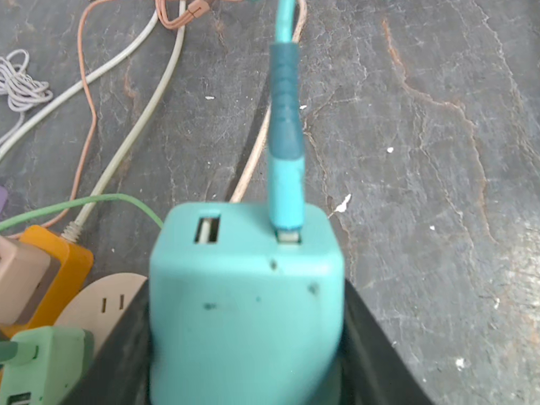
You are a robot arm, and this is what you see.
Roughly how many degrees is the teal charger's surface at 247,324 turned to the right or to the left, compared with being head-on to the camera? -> 0°
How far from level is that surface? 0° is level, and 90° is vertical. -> 43°
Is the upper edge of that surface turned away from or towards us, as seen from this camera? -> towards
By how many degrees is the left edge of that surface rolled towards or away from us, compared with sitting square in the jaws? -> 1° away
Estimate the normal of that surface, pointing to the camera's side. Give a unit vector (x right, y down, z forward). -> [0.06, 0.40, -0.91]
